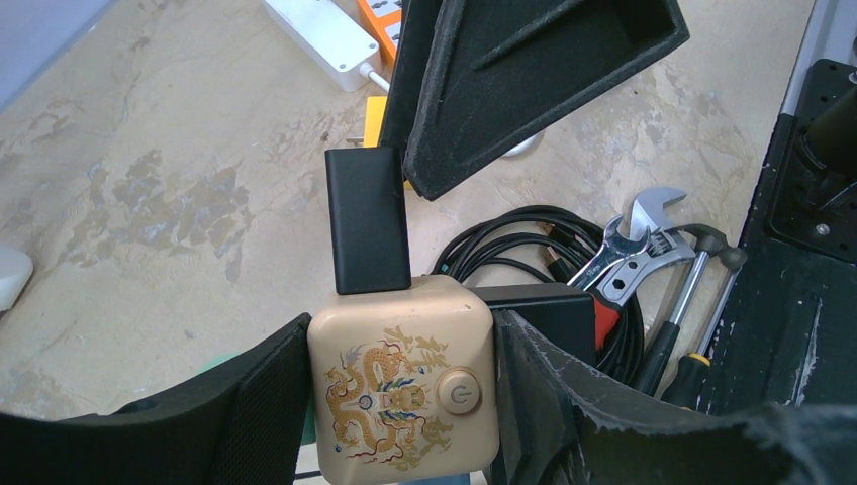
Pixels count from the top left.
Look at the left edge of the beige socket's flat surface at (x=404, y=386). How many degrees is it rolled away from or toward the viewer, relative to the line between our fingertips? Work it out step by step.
Normal (right, down, forward): x=0.08, y=0.04, z=-1.00
Line between the fingertips: x=1.00, y=0.01, z=0.00
Result: Toward the viewer by 5°
